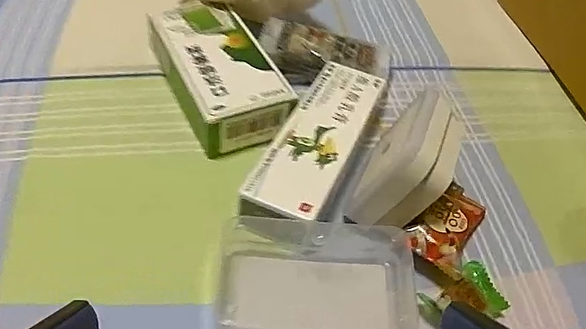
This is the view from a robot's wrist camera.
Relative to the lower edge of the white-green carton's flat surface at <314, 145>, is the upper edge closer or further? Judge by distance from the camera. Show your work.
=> Normal (right, down, forward): x=0.09, y=-0.69, z=-0.72
Result: further
